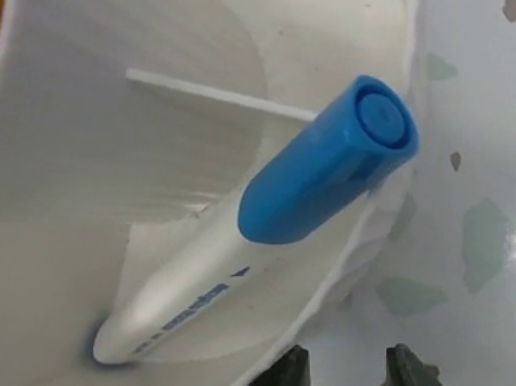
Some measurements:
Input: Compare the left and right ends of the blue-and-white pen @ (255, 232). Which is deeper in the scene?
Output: Left.
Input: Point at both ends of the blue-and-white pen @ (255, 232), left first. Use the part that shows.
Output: (100, 364) and (405, 105)
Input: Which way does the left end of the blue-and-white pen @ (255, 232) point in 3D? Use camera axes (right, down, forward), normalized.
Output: (-0.48, 0.45, 0.75)
